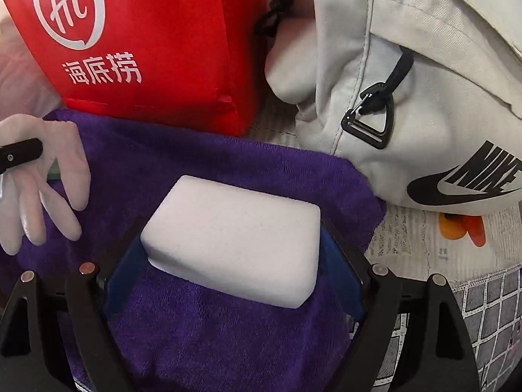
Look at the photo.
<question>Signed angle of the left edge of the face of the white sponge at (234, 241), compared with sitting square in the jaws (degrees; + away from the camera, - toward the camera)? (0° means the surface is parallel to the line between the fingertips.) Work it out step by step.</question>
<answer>Normal (right, down, forward): (0.07, -0.62, -0.78)
Line between the fingertips: (0.99, -0.01, 0.12)
Result: 1</answer>
